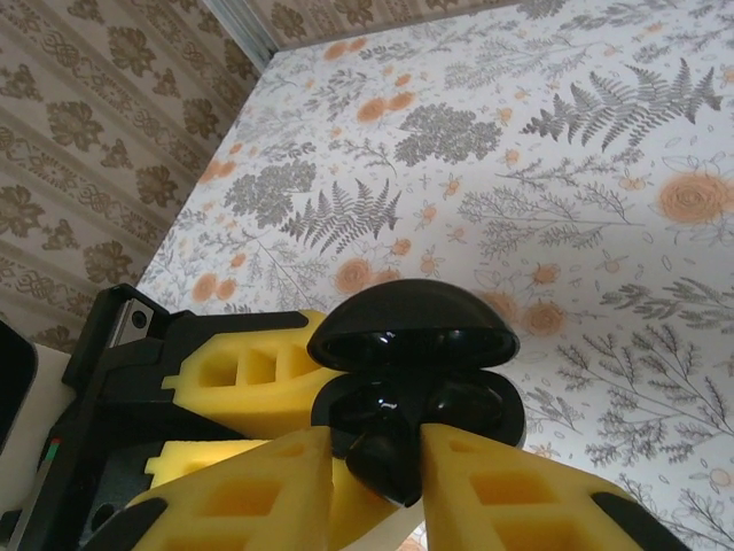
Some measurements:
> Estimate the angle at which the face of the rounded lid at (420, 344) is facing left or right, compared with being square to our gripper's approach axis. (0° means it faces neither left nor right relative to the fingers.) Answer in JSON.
{"direction": "left", "degrees": 5}
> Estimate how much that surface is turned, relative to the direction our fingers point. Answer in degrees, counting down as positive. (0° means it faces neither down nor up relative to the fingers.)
22
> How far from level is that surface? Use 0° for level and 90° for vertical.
77°.
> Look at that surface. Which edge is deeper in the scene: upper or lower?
Lower.
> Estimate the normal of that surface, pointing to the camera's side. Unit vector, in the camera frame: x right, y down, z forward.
x=-0.08, y=0.73, z=-0.68
